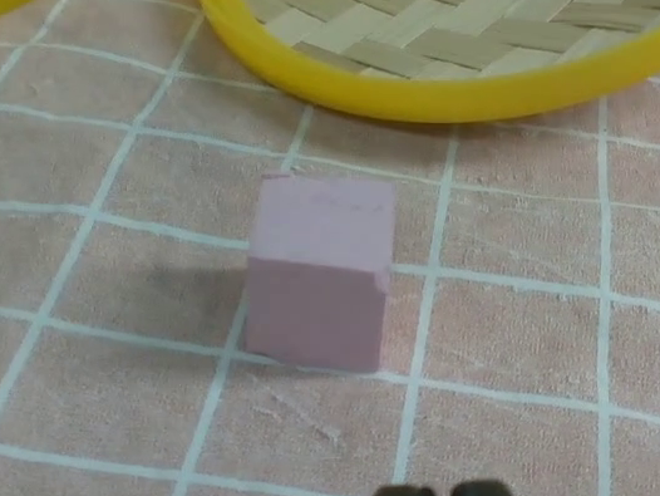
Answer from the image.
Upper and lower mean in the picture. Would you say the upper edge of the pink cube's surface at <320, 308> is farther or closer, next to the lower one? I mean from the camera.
closer
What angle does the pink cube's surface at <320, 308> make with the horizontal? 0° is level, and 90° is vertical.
90°
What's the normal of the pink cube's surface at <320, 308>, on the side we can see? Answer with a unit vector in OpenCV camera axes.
x=-0.13, y=0.66, z=-0.74
